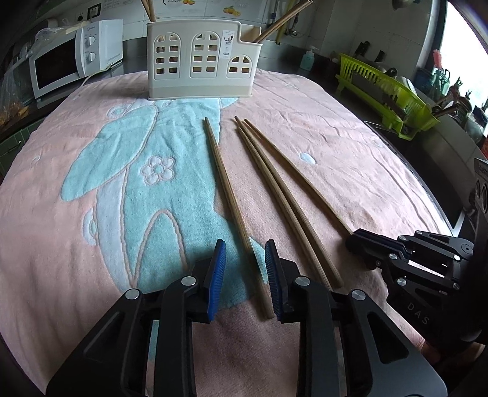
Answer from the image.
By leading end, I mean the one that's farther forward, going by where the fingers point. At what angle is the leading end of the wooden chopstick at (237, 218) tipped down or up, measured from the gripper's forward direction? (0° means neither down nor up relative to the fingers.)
39 degrees up

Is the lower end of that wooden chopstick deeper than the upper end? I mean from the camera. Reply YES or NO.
NO

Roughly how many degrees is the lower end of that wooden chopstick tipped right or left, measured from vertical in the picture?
19 degrees right

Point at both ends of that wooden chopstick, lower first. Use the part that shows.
(272, 318) and (205, 117)

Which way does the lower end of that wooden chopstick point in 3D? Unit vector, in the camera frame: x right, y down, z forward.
[0.30, 0.78, -0.55]

